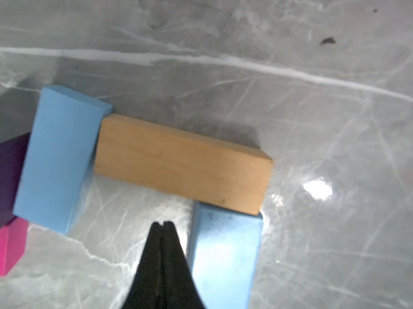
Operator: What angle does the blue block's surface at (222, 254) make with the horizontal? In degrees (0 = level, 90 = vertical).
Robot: 3 deg
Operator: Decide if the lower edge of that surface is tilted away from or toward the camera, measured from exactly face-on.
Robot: away
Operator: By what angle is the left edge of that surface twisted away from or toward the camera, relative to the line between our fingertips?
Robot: 6 deg away
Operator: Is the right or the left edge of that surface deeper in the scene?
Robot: right
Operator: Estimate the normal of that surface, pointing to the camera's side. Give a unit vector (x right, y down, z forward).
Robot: x=0.13, y=0.25, z=-0.96
